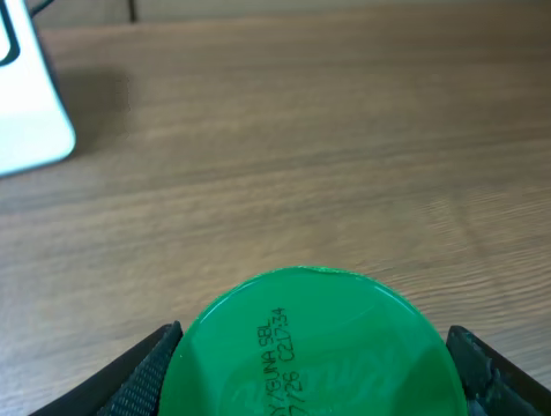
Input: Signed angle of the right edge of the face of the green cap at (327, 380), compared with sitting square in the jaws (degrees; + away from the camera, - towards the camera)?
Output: -1
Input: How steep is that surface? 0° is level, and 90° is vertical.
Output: 10 deg.
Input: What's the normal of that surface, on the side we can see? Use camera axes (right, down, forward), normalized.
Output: [-0.12, -0.48, -0.87]
